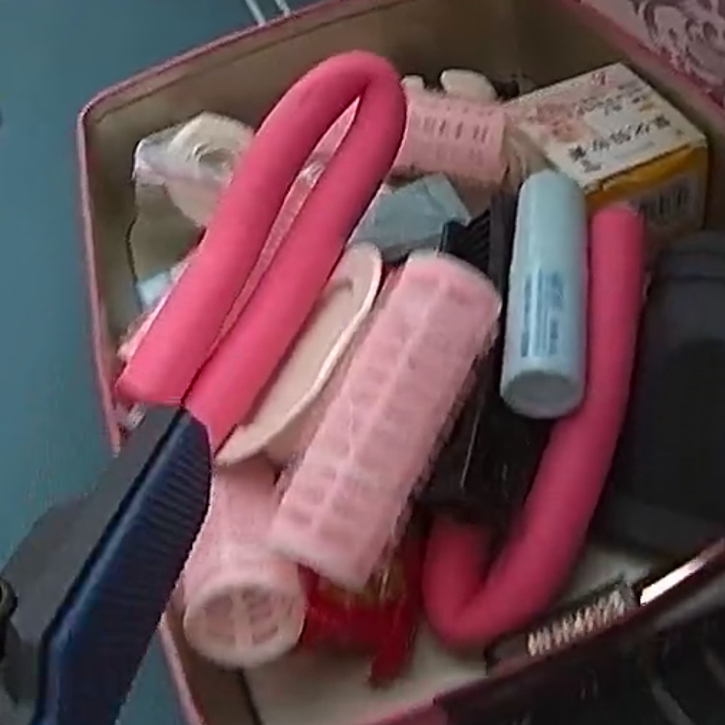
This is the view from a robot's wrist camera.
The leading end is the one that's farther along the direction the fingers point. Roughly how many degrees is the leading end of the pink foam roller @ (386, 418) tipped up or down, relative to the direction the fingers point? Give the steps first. Ends: upper (453, 258); lower (319, 576)
Axis, lower to upper (right, down, forward): [0.39, -0.89, 0.22]
Fingers: [0.12, -0.44, 0.89]
Result: Up by 47 degrees
